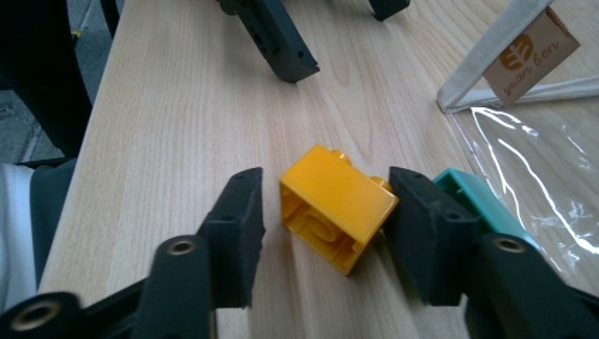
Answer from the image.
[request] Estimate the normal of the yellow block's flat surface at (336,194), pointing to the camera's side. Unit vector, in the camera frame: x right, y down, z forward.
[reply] x=0.04, y=-0.57, z=-0.82
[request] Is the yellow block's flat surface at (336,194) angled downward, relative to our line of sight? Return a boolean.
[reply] false
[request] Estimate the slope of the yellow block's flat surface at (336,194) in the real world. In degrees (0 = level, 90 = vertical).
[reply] 2 degrees
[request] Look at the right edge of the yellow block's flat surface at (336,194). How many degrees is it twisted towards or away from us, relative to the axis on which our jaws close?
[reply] away from us by 2 degrees
